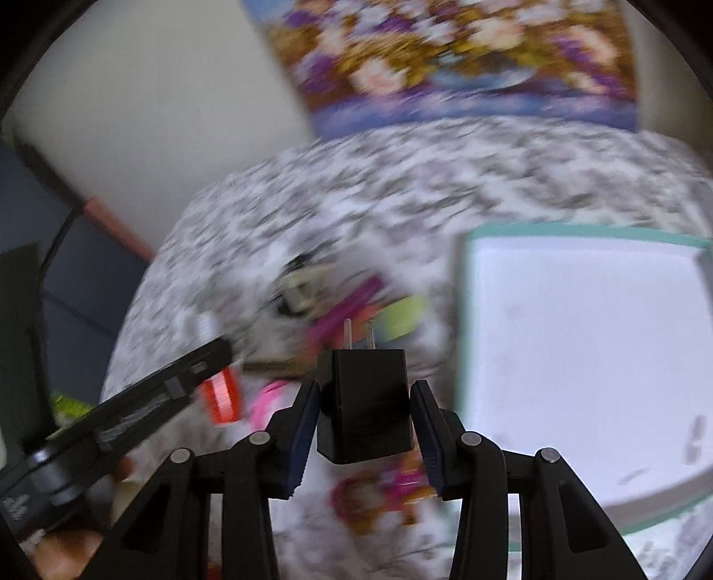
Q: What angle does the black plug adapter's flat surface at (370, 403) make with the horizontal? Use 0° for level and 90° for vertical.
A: 44°
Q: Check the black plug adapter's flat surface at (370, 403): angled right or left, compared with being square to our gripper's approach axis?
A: right
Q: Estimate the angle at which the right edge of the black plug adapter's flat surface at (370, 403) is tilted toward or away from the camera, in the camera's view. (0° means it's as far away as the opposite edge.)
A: away from the camera by 23°
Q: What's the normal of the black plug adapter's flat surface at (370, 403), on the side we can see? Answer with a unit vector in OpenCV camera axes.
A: (0.35, -0.40, -0.85)
